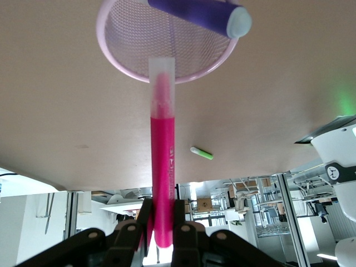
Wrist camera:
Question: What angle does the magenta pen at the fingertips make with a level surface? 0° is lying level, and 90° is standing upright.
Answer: 50°

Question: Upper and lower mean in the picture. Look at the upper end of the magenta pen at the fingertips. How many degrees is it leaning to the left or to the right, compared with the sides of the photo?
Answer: 1° left

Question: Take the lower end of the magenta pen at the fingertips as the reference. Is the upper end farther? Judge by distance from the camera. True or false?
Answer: false

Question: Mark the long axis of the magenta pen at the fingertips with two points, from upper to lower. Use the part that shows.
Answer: x=161, y=58 and x=165, y=247

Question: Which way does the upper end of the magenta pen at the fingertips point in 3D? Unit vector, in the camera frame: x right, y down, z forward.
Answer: (0.00, -0.96, -0.29)

